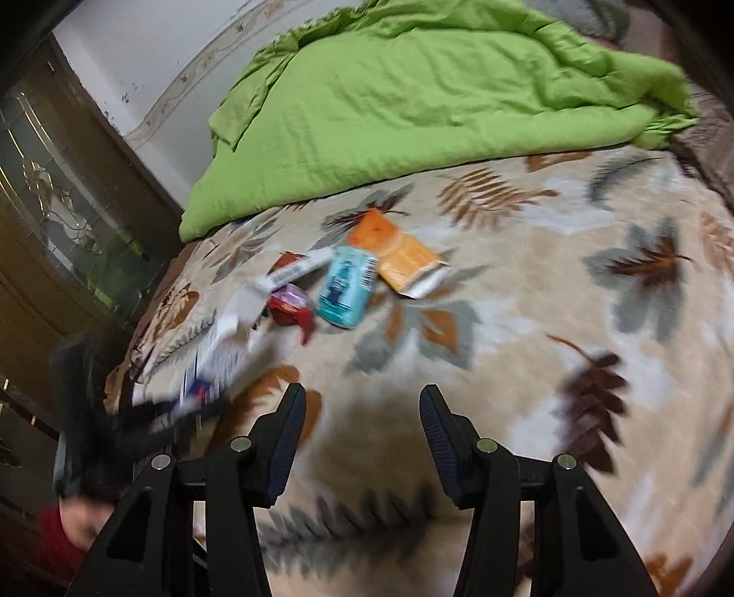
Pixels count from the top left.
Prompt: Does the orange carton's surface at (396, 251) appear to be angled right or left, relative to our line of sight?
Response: left

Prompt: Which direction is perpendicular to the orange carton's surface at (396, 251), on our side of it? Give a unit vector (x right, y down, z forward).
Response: x=-0.48, y=-0.31, z=-0.82

